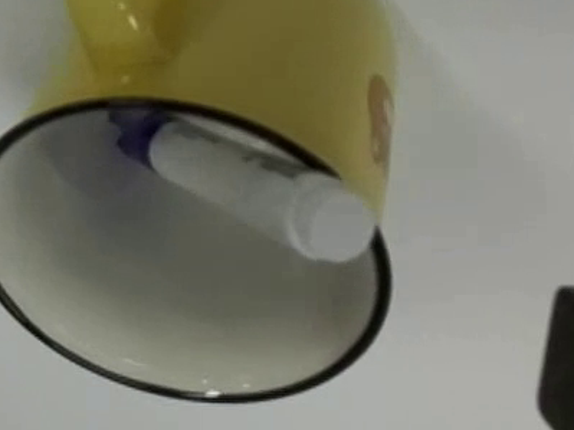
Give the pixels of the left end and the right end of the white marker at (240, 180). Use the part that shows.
(114, 121) and (370, 242)
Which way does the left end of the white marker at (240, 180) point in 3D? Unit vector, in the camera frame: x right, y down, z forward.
x=-0.41, y=-0.21, z=0.89
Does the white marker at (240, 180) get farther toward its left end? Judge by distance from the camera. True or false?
True.
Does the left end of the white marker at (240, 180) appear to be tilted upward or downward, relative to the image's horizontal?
Up.
